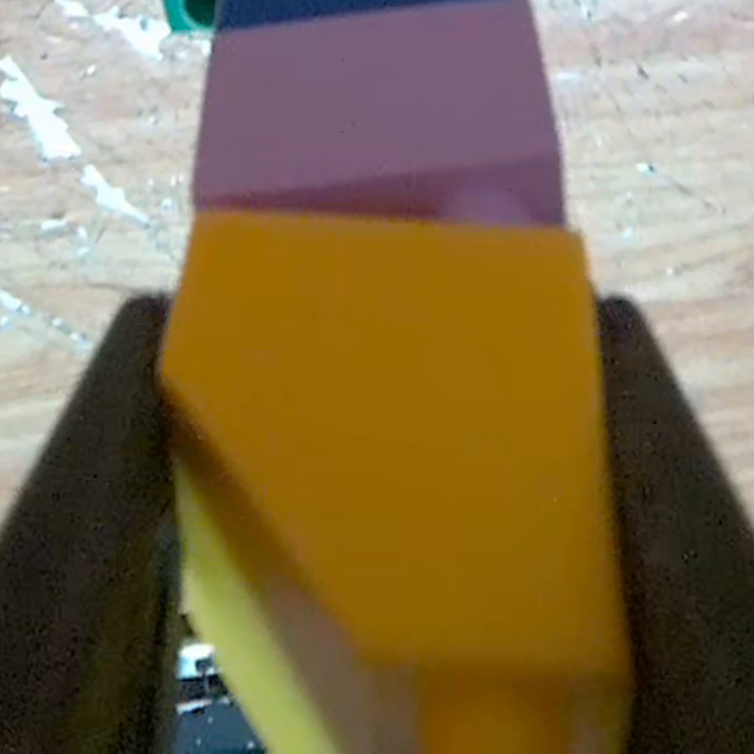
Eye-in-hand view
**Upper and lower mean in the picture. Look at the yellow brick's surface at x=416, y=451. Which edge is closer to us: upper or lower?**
the lower edge

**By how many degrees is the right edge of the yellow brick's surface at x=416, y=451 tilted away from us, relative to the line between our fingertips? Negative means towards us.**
-1

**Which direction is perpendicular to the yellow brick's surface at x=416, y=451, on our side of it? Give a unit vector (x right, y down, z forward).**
[-0.01, -0.44, -0.90]

